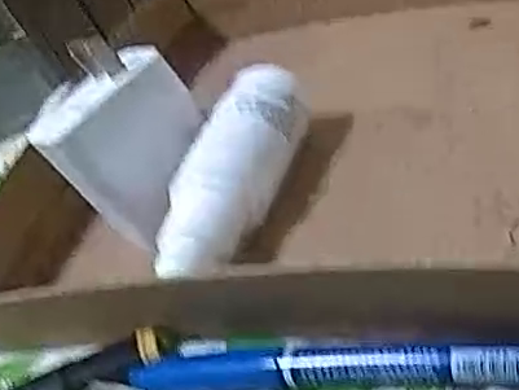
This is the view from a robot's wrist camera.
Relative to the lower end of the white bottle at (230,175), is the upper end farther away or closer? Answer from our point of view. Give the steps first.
Ends: upper (286,70); lower (179,283)
Axis, lower to upper (right, down, forward): (0.32, -0.77, 0.55)
Result: Farther away
